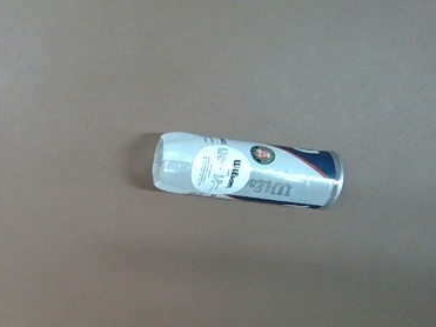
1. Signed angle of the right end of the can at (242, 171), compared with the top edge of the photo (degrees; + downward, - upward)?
7
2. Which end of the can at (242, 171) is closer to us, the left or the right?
left
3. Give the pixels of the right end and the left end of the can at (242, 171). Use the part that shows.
(342, 184) and (153, 161)
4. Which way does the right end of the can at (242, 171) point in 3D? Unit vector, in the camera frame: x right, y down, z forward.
(0.95, 0.13, 0.29)
